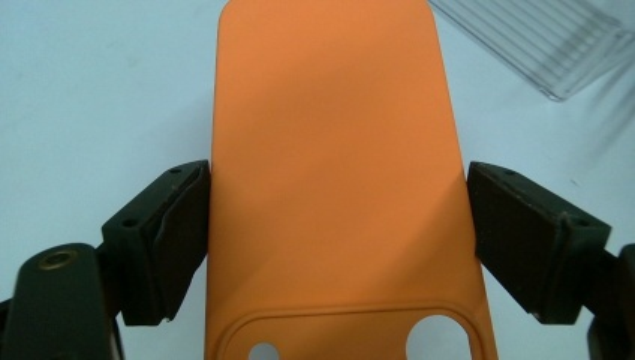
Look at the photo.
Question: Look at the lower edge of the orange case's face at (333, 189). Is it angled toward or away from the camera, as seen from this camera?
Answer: toward

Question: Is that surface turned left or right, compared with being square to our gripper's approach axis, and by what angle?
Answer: 0°

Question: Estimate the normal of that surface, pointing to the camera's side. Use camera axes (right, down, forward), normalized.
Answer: (0.00, -0.24, -0.97)

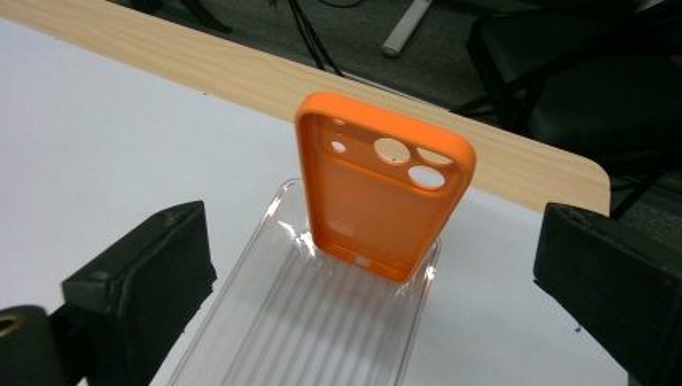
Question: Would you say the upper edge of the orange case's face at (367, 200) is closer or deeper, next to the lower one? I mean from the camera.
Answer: closer

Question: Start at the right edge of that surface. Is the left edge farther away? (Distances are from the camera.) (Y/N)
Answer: Y

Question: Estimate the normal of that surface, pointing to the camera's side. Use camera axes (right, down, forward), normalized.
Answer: (-0.39, 0.77, -0.50)

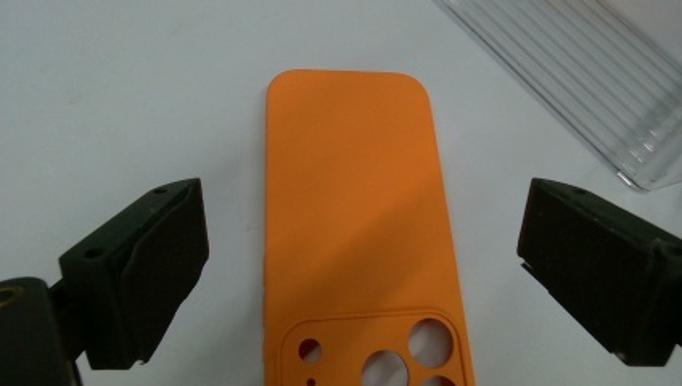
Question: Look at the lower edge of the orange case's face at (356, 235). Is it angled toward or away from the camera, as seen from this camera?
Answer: toward

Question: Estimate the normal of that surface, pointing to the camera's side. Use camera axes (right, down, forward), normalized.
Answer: (0.13, -0.34, -0.93)

